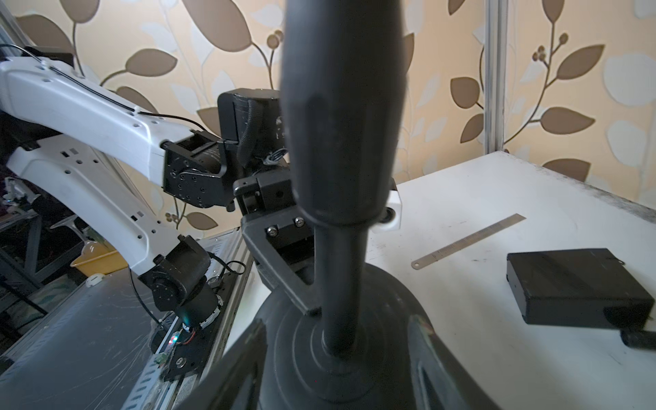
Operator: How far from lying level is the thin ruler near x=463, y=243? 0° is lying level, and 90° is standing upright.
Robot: 0°
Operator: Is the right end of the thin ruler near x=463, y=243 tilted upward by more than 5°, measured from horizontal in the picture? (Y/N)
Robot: Y
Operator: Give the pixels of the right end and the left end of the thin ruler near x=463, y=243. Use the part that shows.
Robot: x=523, y=214 and x=412, y=267
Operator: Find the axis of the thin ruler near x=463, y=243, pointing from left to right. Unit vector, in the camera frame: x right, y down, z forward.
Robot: x=0.93, y=-0.37, z=0.06
